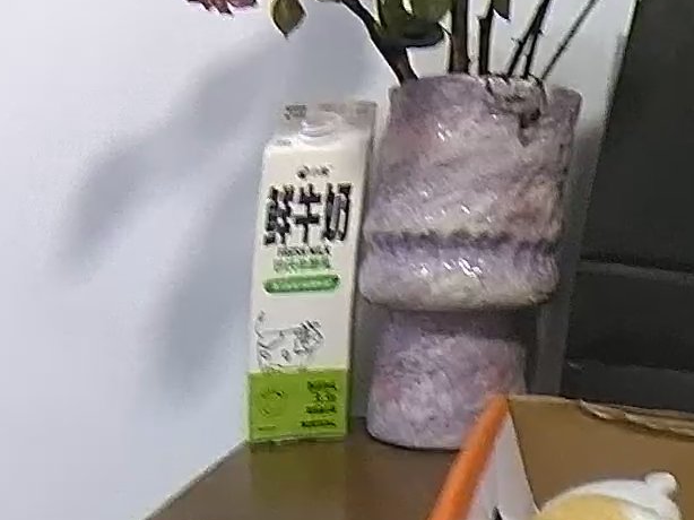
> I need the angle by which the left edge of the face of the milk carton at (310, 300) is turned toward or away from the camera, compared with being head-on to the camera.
7 deg away from the camera
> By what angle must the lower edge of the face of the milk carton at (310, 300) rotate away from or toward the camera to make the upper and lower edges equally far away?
turn it 4 deg toward the camera
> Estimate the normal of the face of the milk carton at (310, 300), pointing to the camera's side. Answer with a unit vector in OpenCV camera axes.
x=-0.08, y=0.03, z=-1.00
